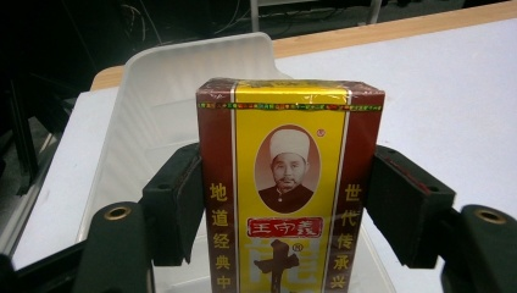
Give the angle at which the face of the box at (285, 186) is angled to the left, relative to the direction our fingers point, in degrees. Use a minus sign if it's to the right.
-1

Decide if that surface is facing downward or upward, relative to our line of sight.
Downward

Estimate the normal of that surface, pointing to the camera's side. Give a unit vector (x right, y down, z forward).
x=0.01, y=0.30, z=-0.95

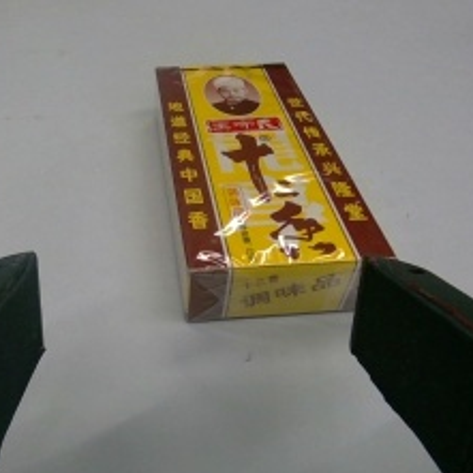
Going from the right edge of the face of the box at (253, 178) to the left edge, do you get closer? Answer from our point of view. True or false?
True

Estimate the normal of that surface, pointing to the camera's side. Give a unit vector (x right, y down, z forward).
x=0.13, y=-0.71, z=-0.70

